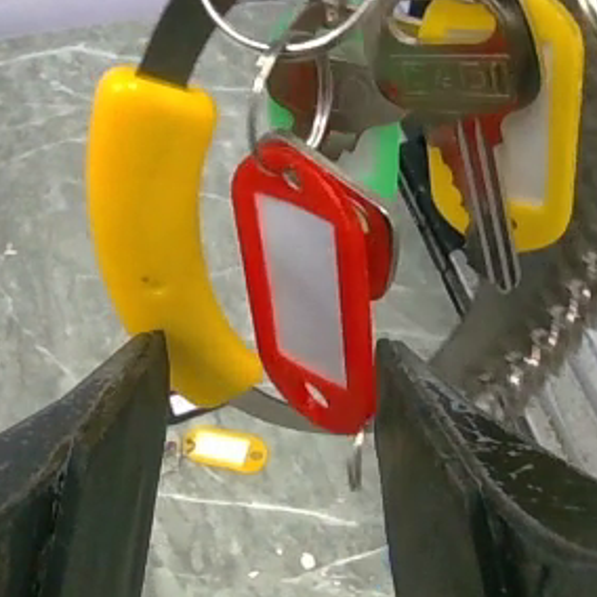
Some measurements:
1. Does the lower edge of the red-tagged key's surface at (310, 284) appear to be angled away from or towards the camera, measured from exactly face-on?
Away
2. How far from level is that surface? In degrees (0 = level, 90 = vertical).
75°
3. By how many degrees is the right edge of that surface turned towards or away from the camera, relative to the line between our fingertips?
28° towards
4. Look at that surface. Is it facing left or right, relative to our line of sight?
Left
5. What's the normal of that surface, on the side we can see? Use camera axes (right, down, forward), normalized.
x=-0.46, y=0.51, z=-0.73
